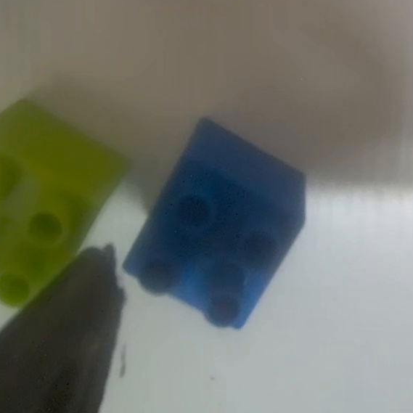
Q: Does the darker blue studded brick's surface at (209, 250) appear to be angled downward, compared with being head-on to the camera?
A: yes
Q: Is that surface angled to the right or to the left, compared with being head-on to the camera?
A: left
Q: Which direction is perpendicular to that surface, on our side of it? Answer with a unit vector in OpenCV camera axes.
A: x=-0.20, y=0.34, z=-0.92
